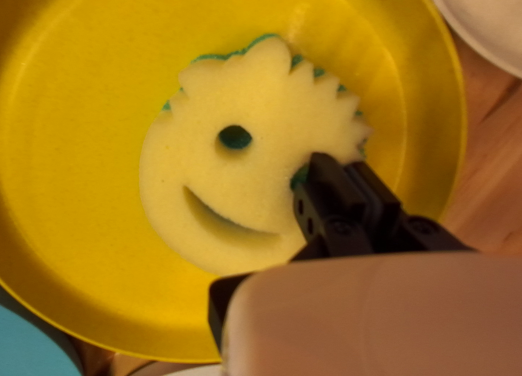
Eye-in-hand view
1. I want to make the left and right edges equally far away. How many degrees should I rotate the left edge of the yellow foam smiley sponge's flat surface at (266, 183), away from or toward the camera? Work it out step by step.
Normal (right, down, forward): [0.09, 0.35, -0.93]
Result: turn it away from the camera by 6 degrees
